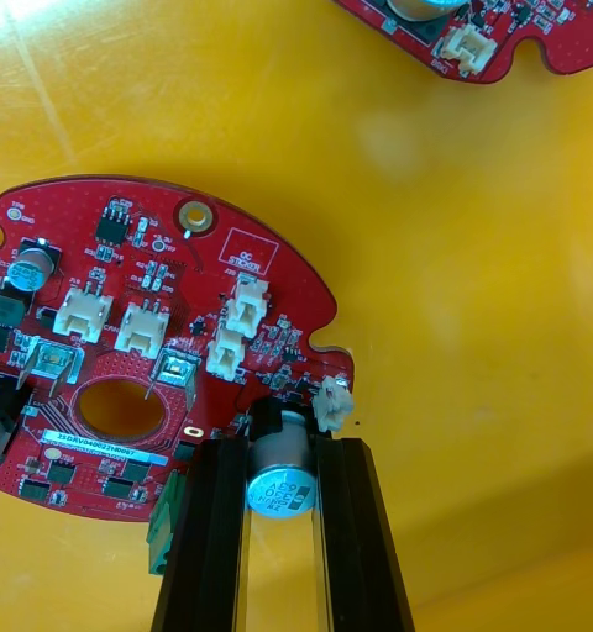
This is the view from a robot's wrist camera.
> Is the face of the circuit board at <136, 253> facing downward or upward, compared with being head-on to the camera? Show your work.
Normal (right, down, forward): (0.15, 0.55, -0.83)
Result: Downward
